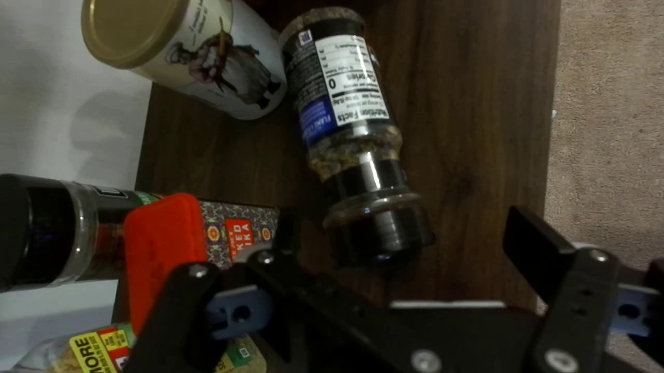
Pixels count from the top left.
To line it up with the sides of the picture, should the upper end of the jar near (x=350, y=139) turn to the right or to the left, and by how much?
turn it 17 deg right
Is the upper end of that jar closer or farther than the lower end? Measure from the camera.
farther
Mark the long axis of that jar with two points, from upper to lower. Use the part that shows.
(x=311, y=10) and (x=385, y=259)
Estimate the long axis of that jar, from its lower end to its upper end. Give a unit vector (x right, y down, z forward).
[-0.27, -0.95, 0.17]
